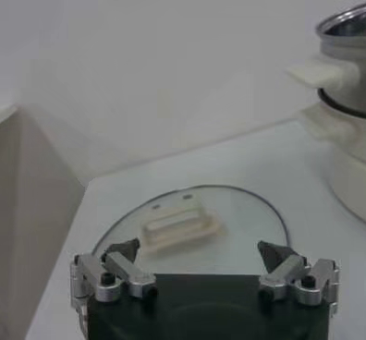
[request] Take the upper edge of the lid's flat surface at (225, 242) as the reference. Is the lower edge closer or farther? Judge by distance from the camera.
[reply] Closer
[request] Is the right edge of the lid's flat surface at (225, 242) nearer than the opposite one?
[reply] Yes
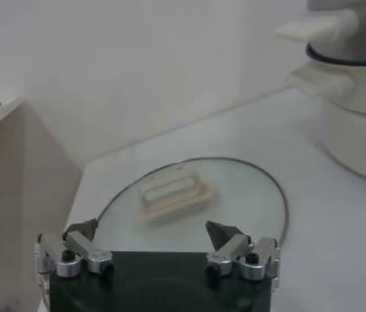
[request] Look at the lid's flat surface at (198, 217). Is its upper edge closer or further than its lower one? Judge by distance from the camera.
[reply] Further
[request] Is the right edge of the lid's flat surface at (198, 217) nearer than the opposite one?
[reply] Yes
